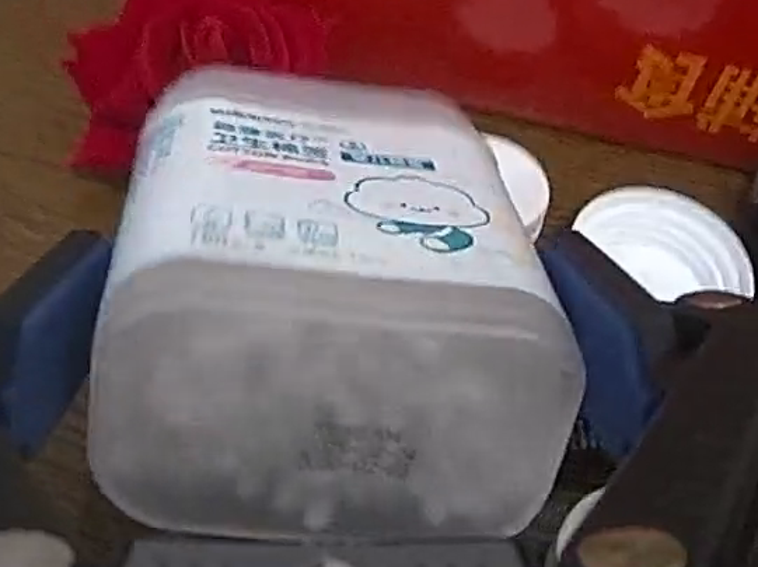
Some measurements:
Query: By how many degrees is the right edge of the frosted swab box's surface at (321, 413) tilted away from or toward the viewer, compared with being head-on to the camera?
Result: Away by 4 degrees
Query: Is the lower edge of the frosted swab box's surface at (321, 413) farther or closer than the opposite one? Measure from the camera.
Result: Farther
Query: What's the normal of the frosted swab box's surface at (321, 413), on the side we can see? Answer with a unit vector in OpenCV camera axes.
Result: (0.11, 0.42, -0.90)
